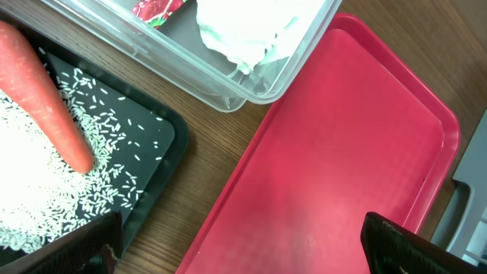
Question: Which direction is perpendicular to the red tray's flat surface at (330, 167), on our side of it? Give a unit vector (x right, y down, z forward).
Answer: x=0.31, y=0.07, z=-0.95

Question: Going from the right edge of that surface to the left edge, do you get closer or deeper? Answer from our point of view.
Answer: Closer

